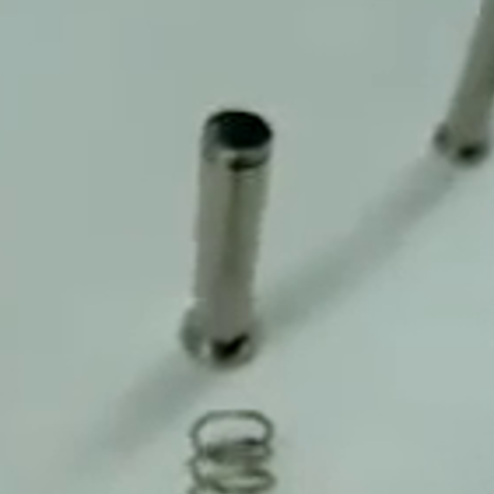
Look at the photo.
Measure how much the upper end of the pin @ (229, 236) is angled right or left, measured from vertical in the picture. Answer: right by 5°
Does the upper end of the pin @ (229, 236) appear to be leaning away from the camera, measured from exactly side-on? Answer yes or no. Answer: no
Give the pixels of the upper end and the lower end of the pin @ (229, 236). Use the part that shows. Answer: (241, 109) and (216, 363)
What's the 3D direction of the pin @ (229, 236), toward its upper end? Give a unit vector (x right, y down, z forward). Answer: [0.08, -0.65, -0.76]
